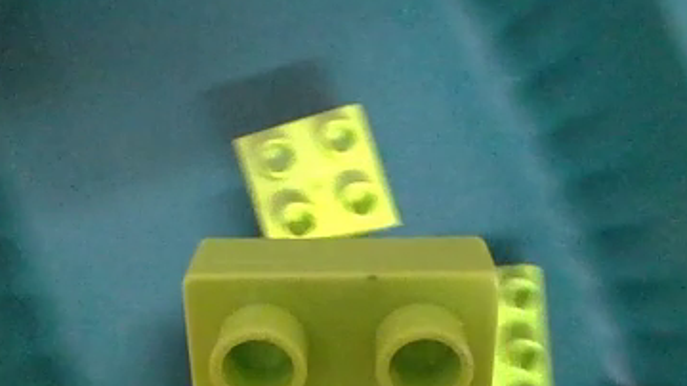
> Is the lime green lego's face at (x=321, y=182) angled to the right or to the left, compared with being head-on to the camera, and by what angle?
Right by 8 degrees.
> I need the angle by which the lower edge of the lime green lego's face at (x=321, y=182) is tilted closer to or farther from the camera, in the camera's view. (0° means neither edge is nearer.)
Closer by 6 degrees.
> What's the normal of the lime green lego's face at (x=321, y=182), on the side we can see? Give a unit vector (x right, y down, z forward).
(0.17, -0.09, -0.98)
